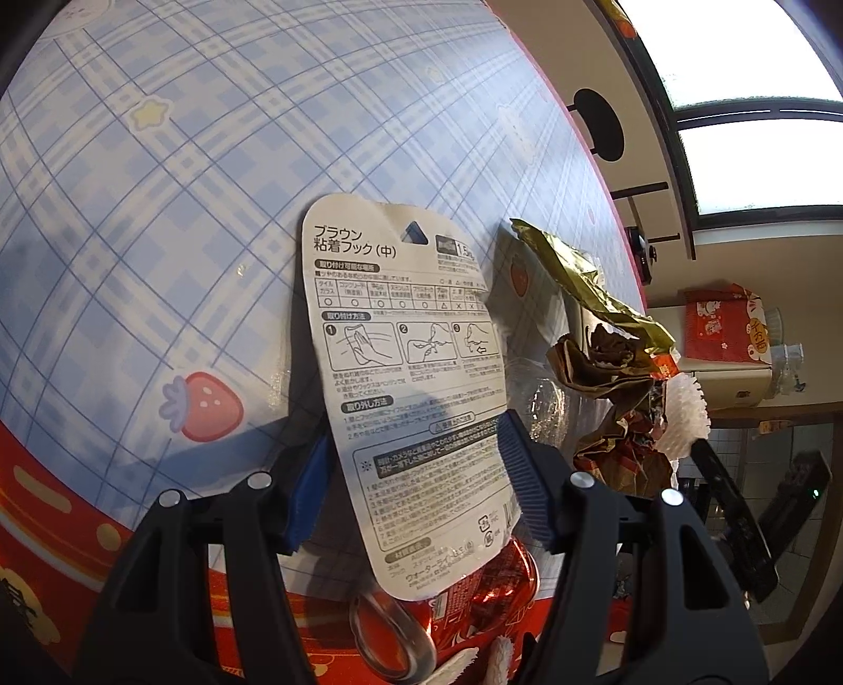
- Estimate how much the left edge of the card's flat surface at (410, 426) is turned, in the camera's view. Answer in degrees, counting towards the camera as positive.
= 36
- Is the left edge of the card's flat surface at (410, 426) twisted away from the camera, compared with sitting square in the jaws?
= No
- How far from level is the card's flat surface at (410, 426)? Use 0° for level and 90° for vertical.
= 19 degrees
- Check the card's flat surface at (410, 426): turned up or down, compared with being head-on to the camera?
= Up
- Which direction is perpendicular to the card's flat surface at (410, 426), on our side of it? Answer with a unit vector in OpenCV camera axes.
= [0.60, -0.35, -0.72]
